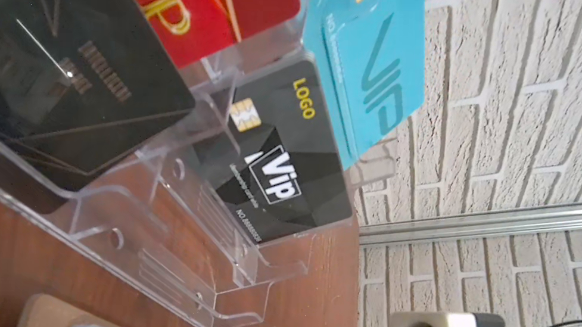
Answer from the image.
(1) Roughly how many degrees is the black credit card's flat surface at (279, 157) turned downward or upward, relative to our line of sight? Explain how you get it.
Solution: Normal (right, down, forward): x=0.14, y=0.75, z=-0.65
Result: downward by 48 degrees
